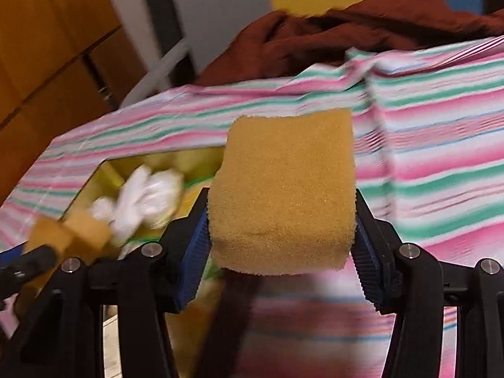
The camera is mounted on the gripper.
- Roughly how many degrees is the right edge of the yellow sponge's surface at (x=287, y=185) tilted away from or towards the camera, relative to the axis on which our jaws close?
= 6° towards
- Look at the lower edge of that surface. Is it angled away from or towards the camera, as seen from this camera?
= towards
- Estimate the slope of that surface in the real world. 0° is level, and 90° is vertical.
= 14°
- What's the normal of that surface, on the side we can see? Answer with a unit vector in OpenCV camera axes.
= x=-0.18, y=-0.50, z=-0.85
